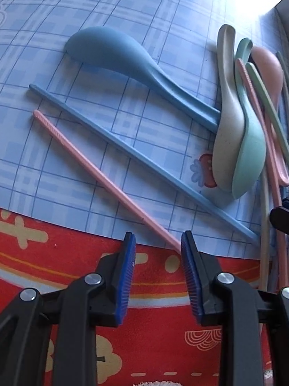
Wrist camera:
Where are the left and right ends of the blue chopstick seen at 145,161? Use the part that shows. 30,84 and 260,242
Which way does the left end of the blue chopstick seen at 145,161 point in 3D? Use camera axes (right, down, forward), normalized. [-0.82, -0.54, -0.18]
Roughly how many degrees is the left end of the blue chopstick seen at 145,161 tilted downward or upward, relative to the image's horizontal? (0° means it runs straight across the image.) 34° up.
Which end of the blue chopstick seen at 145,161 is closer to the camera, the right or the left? Left.
